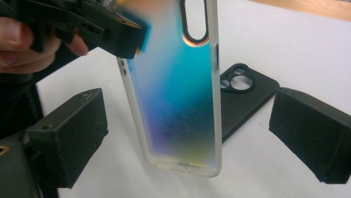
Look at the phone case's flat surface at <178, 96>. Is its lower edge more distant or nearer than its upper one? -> More distant
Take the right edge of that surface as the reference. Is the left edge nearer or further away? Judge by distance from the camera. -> Further away
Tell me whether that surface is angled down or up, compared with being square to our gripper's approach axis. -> Down
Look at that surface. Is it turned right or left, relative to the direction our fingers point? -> Left
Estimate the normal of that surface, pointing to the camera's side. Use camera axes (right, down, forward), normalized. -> [-0.38, 0.46, -0.80]
